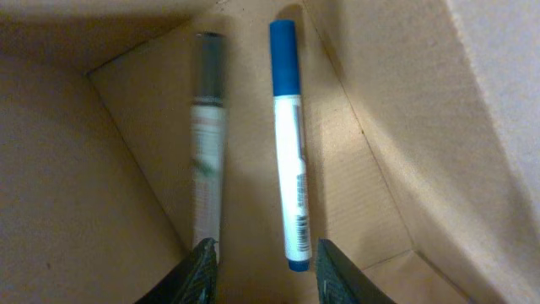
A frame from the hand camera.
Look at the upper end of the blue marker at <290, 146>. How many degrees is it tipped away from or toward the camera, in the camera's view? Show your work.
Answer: Ends: upper <281, 20>; lower <299, 271>
Axis, lower to upper (right, down, forward): (-0.08, -0.99, -0.08)
Result: 5° toward.
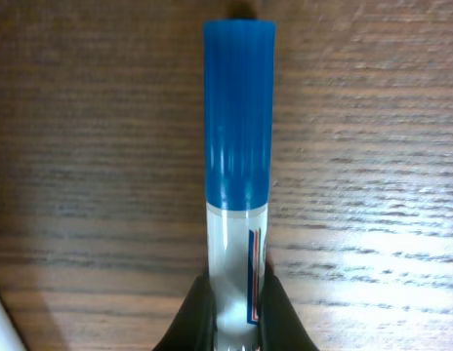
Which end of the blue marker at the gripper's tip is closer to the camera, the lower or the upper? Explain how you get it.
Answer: Ends: lower <237, 350>; upper <238, 19>
Axis, upper to lower (right, down, forward): (0.01, 0.96, 0.29)
Result: Upper.
